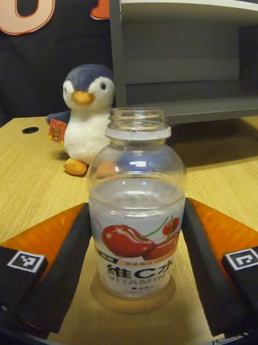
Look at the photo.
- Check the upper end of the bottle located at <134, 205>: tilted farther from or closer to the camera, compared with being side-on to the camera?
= closer
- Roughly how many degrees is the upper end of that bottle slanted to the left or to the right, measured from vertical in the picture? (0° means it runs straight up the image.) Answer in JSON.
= {"direction": "right", "degrees": 2}
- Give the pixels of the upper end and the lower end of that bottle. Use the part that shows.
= <136, 108> and <130, 299>
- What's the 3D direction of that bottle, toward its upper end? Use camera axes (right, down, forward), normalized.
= (0.02, -0.96, -0.27)
